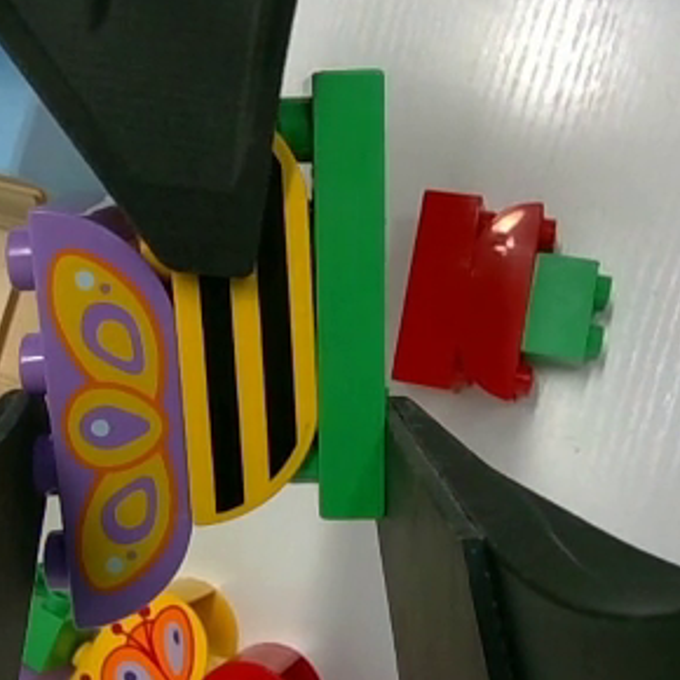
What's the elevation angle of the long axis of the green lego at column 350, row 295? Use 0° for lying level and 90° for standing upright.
17 degrees
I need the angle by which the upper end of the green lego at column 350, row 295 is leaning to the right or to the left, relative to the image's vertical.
0 degrees
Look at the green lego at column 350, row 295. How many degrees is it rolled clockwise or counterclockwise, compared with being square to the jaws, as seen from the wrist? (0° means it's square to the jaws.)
CCW by 1 degree
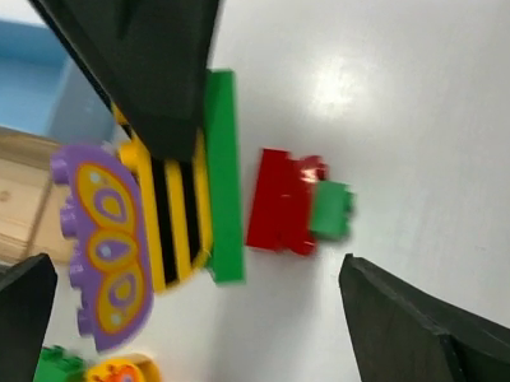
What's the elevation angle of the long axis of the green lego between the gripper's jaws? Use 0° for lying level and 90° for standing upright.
26 degrees
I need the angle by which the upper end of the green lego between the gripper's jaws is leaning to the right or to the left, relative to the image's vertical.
left by 3 degrees
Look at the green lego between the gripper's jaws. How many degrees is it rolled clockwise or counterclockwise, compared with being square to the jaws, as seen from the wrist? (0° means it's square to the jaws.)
CCW by 3 degrees
